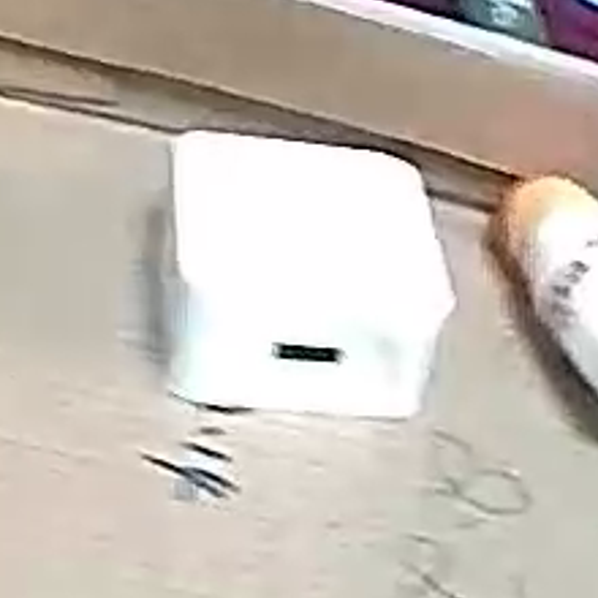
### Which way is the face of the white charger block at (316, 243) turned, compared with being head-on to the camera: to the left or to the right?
right

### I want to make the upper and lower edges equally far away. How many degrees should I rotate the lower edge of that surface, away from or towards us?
turn it away from us by 53 deg

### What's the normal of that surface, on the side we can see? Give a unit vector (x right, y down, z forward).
x=0.20, y=-0.76, z=-0.62

